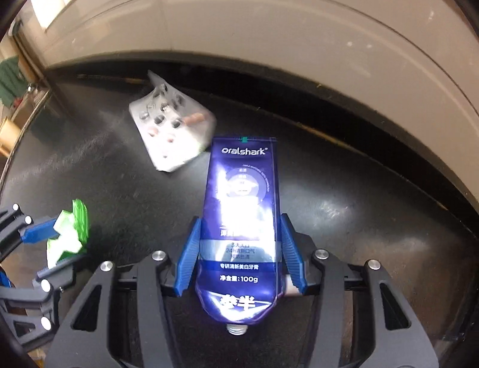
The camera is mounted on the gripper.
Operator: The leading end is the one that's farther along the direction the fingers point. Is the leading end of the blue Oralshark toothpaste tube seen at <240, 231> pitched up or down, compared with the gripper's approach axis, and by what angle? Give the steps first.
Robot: Ends: upper <240, 137>; lower <240, 324>
Axis, lower to upper (right, down, forward): x=0.00, y=-0.90, z=0.44
Fingers: x=0.00, y=-0.30, z=0.95
Result: 46 degrees up
